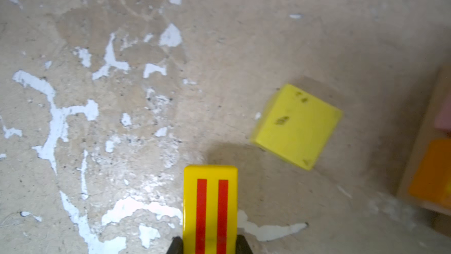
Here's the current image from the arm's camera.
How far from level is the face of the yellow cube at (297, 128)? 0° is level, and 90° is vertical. 2 deg
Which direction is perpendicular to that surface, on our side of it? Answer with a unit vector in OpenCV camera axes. (-0.02, -0.05, -1.00)
